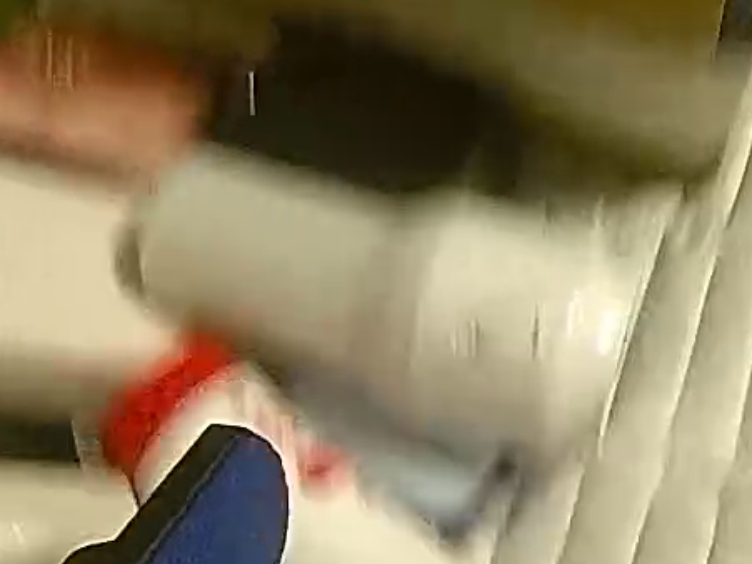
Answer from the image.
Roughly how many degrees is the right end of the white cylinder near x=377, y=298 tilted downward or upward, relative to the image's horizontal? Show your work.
Ends: right x=619, y=373; left x=140, y=213
Result: down by 19 deg
